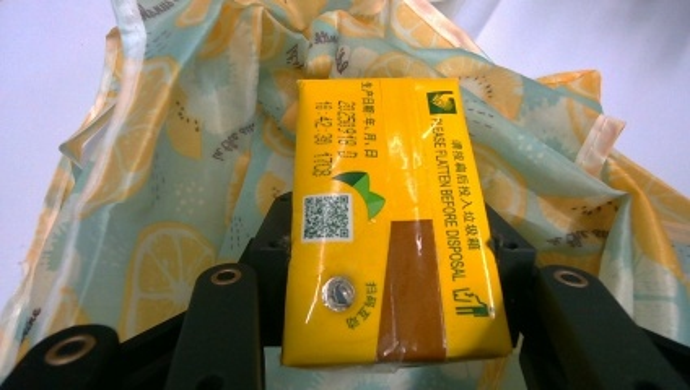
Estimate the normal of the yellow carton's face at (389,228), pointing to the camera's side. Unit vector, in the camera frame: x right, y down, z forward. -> x=0.03, y=-0.40, z=-0.92
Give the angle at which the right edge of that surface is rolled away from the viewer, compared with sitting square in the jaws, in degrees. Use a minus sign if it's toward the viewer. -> 2
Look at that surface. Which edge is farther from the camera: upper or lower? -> Upper
